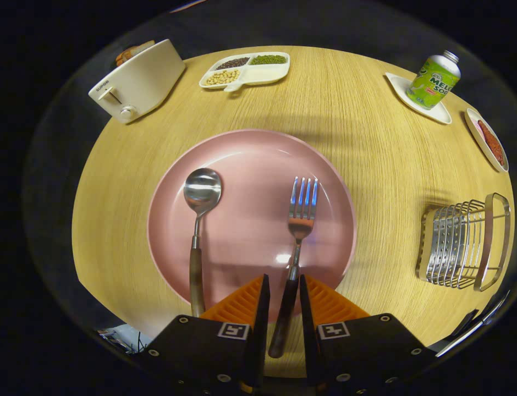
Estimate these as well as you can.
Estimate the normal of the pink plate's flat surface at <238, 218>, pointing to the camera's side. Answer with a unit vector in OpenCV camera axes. (-0.16, -0.19, -0.97)
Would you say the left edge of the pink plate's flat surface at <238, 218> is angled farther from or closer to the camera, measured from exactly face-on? farther
